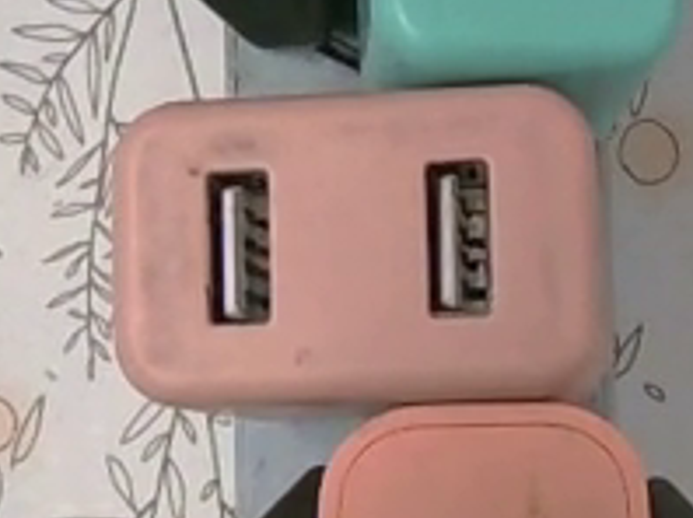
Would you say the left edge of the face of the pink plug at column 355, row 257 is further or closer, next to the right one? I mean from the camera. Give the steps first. Normal (right, down, forward): x=-0.15, y=-0.10, z=-0.98
Result: further
